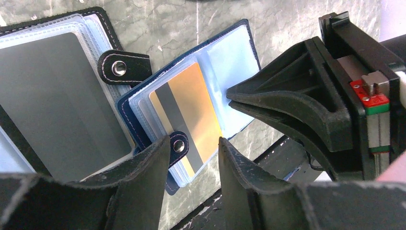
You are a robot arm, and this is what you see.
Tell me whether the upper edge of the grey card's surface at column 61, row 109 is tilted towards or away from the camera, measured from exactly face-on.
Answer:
Towards
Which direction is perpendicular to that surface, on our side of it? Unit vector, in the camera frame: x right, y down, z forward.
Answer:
x=0.59, y=0.17, z=-0.79
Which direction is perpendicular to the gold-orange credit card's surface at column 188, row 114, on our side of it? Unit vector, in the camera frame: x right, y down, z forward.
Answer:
x=0.76, y=0.07, z=-0.65
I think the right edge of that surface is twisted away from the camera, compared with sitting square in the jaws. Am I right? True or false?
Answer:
True
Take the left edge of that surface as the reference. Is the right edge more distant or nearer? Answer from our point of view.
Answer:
More distant
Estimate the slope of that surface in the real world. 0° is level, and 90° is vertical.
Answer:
14°
